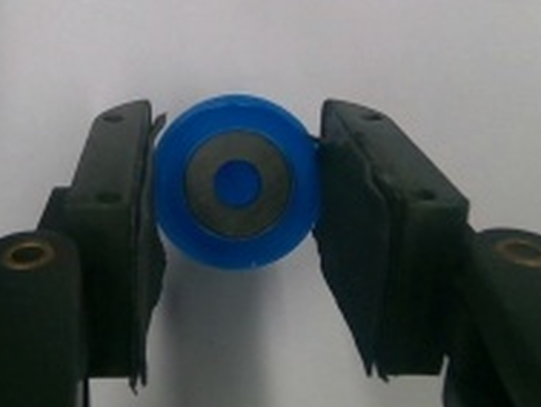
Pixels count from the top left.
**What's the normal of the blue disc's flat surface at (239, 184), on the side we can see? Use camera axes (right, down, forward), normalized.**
(0.14, 0.13, -0.98)

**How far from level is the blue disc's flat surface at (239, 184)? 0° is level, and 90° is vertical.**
13 degrees

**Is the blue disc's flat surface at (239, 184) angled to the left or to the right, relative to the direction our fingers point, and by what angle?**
0 degrees

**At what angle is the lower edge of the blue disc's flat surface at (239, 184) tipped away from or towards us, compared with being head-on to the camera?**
Away by 6 degrees

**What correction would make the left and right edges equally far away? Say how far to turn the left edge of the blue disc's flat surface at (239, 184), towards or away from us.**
Turn it away from us by 5 degrees

